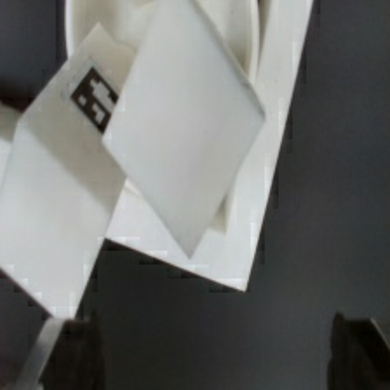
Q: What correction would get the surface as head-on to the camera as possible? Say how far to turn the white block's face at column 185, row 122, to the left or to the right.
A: turn it 2 deg to the right
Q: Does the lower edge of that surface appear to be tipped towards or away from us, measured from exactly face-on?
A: away from us
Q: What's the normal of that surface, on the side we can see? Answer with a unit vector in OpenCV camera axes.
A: x=-0.01, y=0.36, z=-0.93
